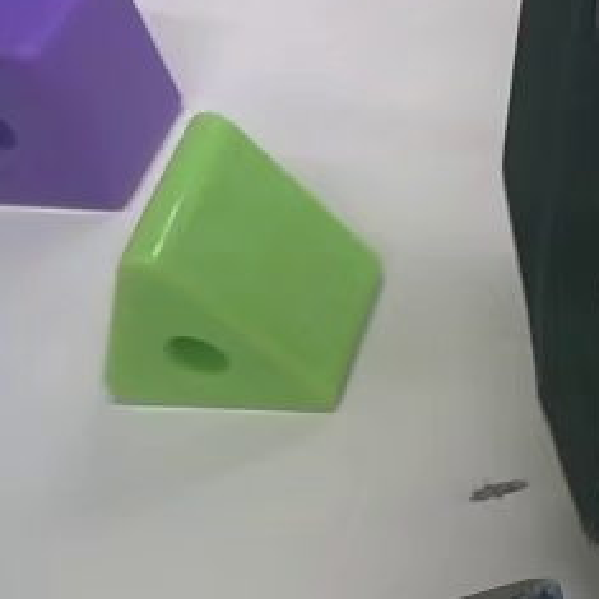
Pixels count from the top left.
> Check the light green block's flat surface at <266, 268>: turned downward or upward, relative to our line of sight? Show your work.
Normal (right, down, forward): (0.64, -0.32, -0.70)
Result: Upward.
